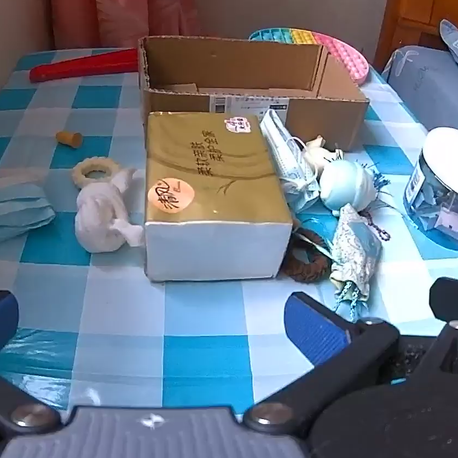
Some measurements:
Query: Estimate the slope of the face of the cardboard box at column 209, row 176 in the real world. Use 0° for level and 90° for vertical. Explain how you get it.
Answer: Normal (right, down, forward): x=0.13, y=-0.67, z=-0.73
Up: x=0.13, y=-0.67, z=-0.73
Result: 0°
